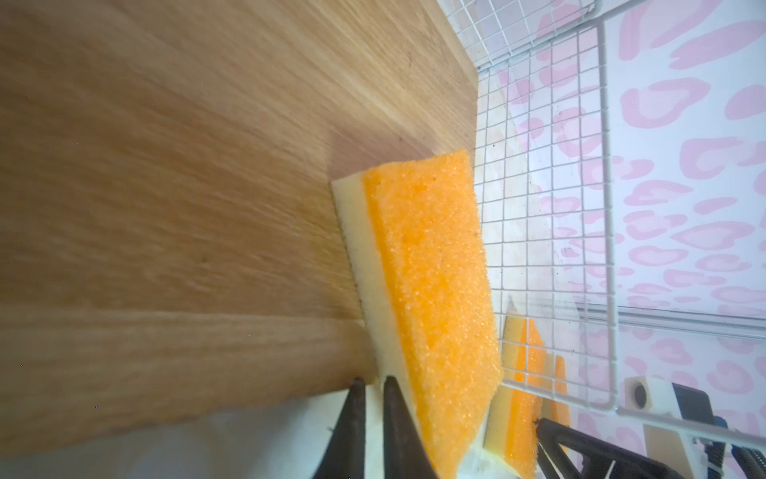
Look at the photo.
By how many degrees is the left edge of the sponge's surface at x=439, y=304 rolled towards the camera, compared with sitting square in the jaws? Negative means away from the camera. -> 44
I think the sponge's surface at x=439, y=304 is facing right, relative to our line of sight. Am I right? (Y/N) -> Y
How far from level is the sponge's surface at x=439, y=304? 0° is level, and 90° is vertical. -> 4°.
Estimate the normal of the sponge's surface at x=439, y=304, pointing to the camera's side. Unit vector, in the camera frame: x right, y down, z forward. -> [0.73, -0.10, -0.67]
